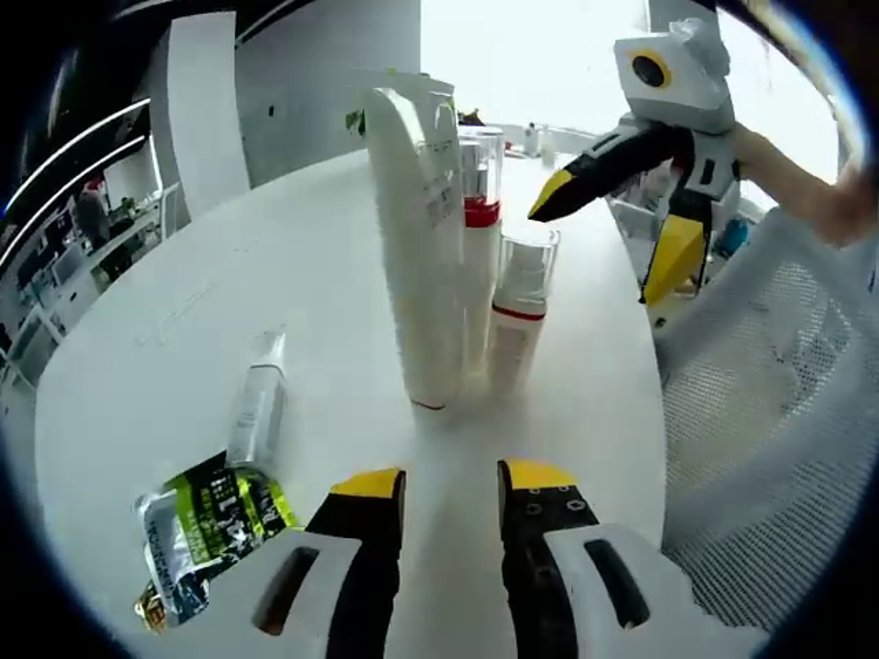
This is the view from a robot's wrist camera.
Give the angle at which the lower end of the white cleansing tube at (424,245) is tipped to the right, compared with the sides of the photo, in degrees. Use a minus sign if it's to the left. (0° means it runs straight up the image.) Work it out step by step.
Ends: lower (438,409); upper (413,84)
Result: 5
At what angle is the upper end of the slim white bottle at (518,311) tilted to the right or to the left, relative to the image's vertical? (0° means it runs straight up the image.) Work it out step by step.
Ends: upper (531,224); lower (501,398)
Result: Right by 10 deg
